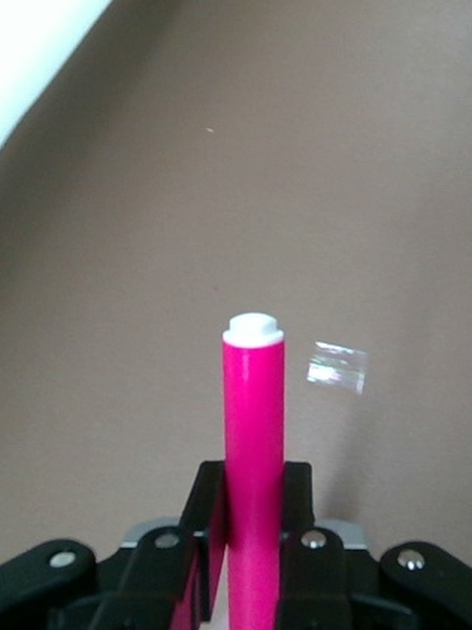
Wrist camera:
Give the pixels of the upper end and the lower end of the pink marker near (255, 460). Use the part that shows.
(255, 314) and (255, 629)
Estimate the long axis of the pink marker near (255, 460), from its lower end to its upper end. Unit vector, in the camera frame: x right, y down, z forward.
(-0.01, -0.95, -0.30)
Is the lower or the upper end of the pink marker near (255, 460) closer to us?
The upper end.
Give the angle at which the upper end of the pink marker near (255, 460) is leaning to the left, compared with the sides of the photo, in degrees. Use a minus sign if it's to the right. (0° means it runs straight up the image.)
0
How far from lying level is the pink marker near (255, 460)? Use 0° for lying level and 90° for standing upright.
40 degrees.
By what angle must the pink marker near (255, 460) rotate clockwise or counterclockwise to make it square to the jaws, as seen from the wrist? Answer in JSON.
{"turn": "CCW", "degrees": 2}
